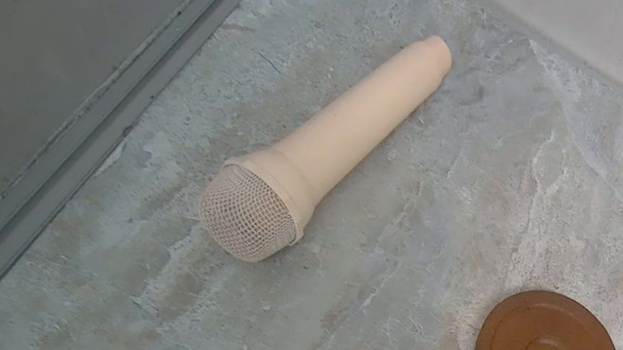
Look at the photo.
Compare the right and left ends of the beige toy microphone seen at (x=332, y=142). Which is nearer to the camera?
The left end.
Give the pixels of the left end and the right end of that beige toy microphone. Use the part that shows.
(x=218, y=243) and (x=445, y=43)
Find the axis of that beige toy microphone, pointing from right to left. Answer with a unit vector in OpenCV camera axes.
[-0.61, 0.54, -0.58]
